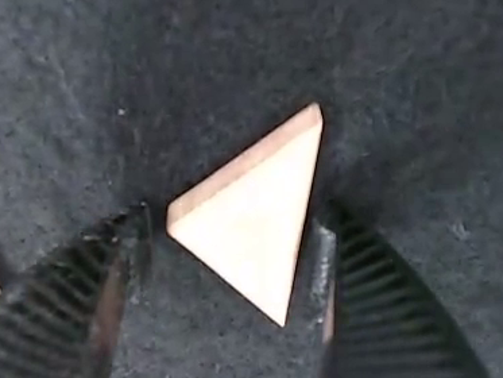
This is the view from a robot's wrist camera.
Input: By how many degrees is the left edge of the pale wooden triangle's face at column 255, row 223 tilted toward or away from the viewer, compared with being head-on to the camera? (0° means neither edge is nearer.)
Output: Toward the viewer by 9 deg.
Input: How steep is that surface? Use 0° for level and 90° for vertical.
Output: 2 deg.
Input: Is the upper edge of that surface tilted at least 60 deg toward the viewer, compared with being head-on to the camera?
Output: No.
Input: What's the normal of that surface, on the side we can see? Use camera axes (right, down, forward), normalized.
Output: [0.11, 0.63, -0.77]
